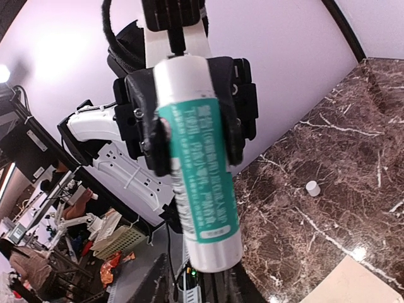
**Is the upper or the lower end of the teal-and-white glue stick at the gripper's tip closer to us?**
Upper

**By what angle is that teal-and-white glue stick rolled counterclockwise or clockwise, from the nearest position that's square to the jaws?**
10 degrees CCW

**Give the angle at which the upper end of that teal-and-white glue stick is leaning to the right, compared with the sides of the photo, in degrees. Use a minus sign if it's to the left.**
-10

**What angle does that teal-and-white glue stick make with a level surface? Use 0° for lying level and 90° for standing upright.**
55 degrees

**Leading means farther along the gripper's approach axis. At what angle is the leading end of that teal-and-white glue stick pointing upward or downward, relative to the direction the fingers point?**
71 degrees up

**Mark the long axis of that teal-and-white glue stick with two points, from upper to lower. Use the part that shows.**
180,56 and 219,271

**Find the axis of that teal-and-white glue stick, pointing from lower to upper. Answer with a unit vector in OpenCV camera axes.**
(-0.17, -0.98, -0.12)

